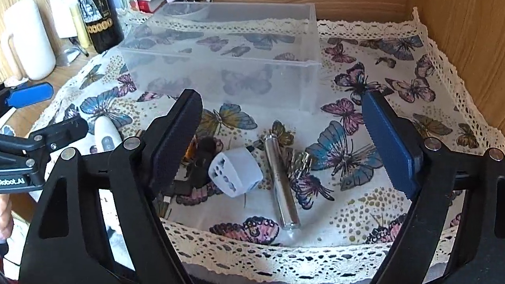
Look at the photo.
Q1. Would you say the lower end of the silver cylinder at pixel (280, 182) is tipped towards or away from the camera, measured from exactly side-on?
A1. towards

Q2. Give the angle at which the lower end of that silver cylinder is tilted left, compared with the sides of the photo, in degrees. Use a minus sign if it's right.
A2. -14

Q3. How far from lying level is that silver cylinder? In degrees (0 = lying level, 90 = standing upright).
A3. 1 degree

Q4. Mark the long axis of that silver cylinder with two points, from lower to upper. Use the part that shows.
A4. (292, 229) and (269, 134)

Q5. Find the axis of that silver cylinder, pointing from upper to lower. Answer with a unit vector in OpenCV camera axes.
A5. [0.11, 0.80, -0.60]

